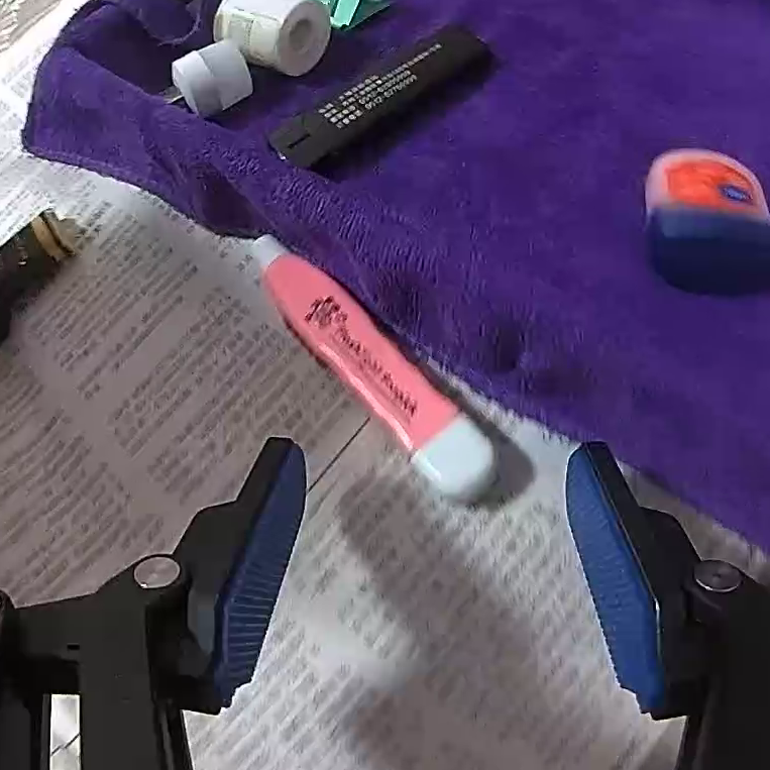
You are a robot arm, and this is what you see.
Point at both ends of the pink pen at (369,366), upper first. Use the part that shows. (255,240) and (486,488)
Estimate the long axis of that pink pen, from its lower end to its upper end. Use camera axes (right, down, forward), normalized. x=-0.63, y=-0.67, z=0.39
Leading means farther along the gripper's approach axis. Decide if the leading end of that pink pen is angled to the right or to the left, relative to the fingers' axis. To the left
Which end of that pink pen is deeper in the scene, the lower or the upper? The upper end
